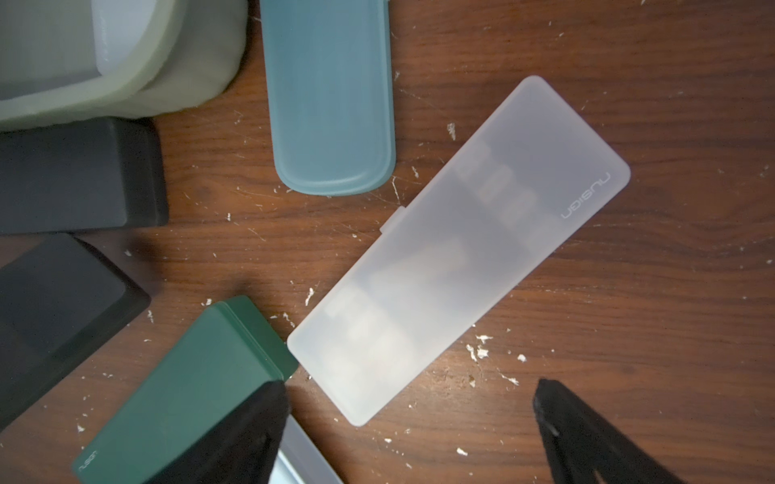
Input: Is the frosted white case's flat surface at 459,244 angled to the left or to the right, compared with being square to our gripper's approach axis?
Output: left
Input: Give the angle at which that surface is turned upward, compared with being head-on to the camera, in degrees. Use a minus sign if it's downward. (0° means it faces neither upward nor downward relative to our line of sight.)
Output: -4
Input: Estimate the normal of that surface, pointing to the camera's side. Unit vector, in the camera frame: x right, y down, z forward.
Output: [-0.21, 0.07, -0.98]
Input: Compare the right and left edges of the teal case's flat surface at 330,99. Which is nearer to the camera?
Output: the right edge
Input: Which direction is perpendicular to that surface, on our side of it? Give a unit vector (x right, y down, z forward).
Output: [-0.16, 0.08, -0.98]
